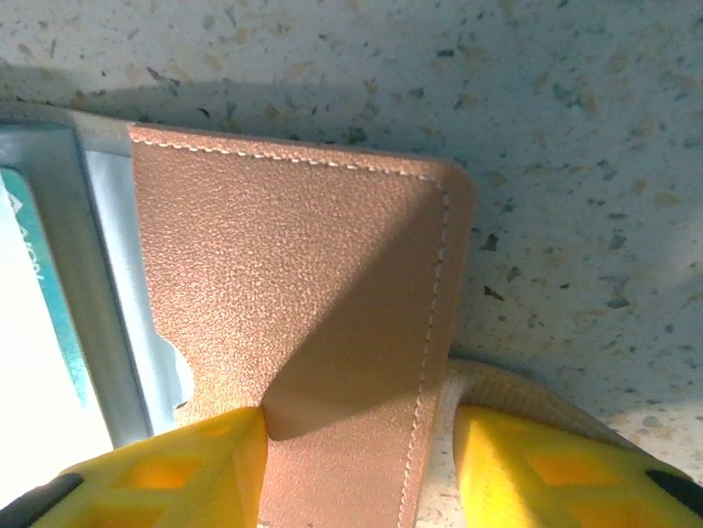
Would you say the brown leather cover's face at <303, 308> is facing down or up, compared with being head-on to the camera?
Down.

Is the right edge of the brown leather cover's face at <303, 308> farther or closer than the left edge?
Closer.

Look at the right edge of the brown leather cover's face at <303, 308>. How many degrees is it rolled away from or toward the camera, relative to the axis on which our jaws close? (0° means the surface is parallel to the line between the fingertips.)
14° toward the camera.

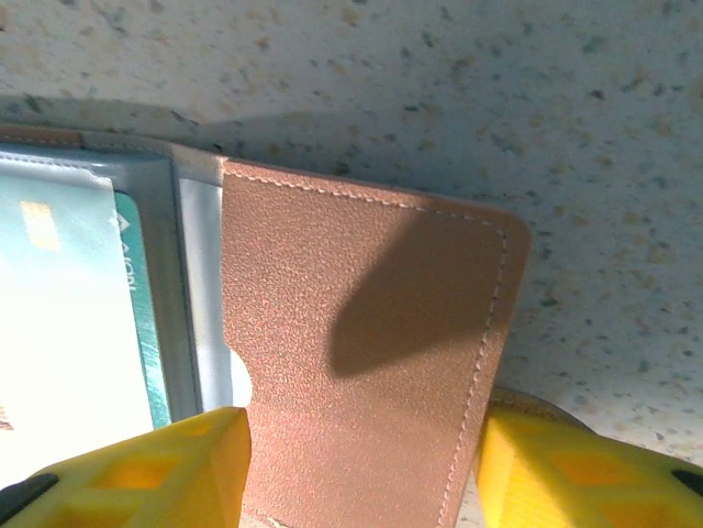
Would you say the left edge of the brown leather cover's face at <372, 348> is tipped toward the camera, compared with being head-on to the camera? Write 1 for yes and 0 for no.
0

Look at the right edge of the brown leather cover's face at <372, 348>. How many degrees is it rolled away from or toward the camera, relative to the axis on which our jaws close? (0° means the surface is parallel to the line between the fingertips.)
18° toward the camera.

